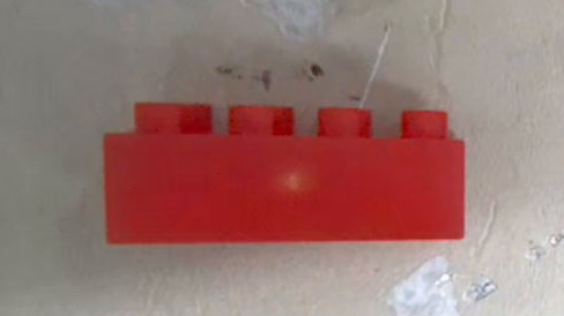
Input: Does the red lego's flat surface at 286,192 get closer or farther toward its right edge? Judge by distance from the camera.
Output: closer
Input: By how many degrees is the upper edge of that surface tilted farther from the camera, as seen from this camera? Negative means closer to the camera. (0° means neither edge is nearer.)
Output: -6
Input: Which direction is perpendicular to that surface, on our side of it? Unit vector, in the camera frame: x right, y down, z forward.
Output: [-0.16, 0.06, -0.99]
